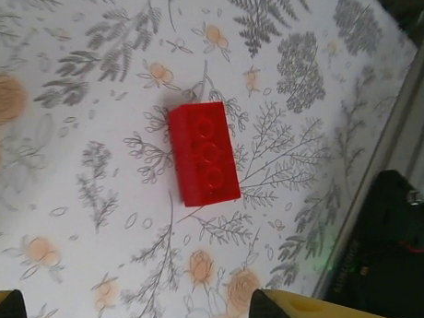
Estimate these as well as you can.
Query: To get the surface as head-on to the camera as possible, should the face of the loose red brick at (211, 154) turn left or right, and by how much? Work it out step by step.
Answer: Normal (right, down, forward): (0.46, -0.12, -0.88)
Result: Turn it 28° left
